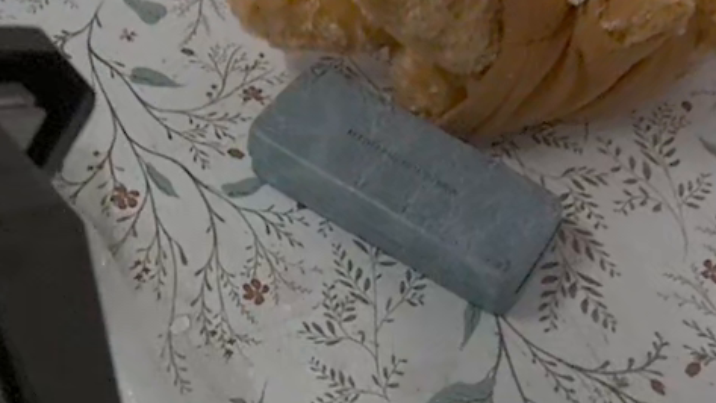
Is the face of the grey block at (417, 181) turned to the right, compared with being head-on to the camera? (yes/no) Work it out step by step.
Normal (right, down, forward): (0.12, -0.65, -0.75)
Result: Yes
